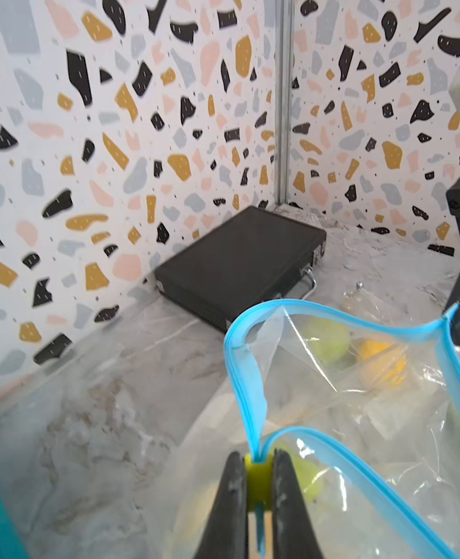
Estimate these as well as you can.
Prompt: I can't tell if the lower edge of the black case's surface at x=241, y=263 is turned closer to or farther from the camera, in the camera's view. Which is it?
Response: closer

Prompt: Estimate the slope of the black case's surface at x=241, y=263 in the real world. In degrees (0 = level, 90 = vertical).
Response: 0°

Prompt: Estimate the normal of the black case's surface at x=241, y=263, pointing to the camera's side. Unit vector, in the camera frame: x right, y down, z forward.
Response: [-0.07, -0.78, -0.62]

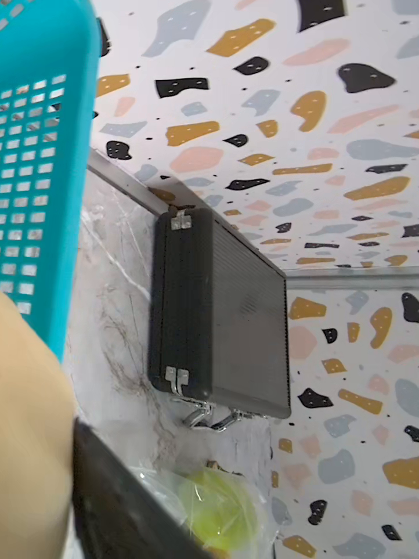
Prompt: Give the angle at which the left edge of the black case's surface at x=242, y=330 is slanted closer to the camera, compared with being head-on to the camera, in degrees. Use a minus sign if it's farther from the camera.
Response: 73

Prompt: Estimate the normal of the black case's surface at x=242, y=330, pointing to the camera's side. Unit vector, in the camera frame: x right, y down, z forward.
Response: [0.94, -0.02, -0.33]

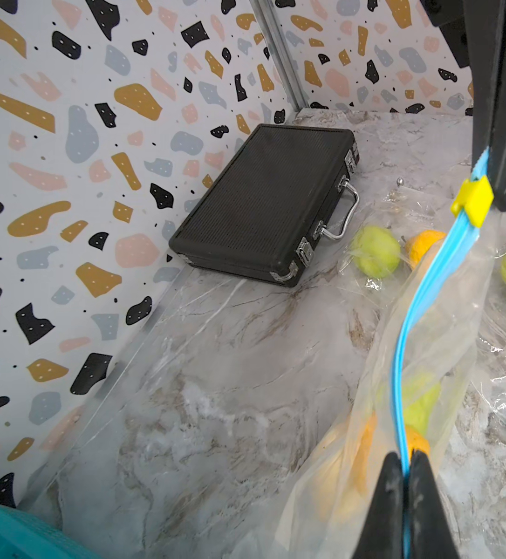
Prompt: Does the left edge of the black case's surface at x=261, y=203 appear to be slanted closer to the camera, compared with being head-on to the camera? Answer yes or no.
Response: no

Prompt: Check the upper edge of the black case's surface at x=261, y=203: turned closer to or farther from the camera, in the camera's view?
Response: farther

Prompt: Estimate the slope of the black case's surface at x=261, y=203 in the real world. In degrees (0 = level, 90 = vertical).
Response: 0°

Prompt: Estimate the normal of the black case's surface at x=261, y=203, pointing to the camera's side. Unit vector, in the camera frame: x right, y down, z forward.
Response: [-0.46, -0.54, -0.70]

